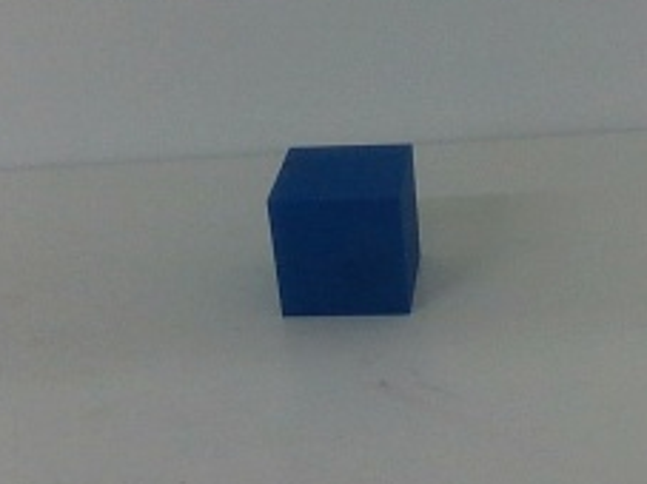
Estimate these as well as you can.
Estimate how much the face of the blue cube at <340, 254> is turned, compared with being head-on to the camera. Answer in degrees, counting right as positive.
-6
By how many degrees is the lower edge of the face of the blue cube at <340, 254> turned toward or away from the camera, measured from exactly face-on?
36° away from the camera
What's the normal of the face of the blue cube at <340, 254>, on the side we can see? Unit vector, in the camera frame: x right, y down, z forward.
x=-0.10, y=0.57, z=-0.82
